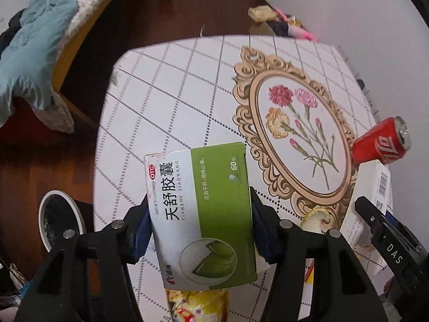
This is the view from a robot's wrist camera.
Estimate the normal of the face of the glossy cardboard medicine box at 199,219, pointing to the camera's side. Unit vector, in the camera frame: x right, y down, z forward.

x=-0.01, y=-0.16, z=-0.99

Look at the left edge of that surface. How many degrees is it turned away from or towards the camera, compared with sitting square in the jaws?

away by 5°

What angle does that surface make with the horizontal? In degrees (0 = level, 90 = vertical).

5°

